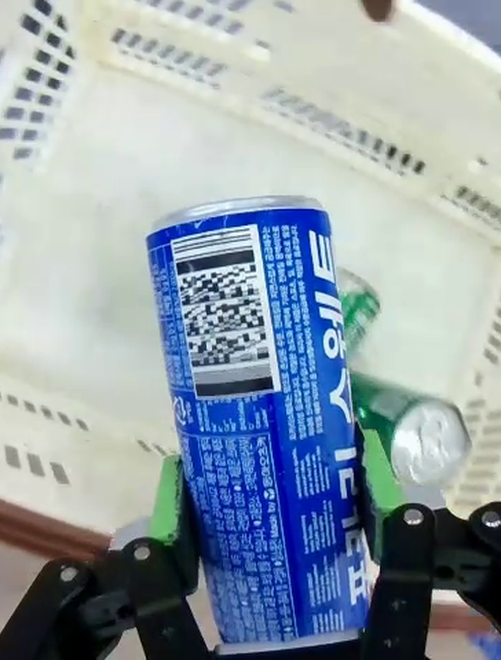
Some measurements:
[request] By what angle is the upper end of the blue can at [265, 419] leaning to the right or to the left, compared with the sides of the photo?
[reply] 7 degrees left
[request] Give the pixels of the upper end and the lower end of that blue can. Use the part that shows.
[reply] [237, 200] and [293, 640]
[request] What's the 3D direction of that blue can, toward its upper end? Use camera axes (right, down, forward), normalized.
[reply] [-0.13, -0.99, -0.01]
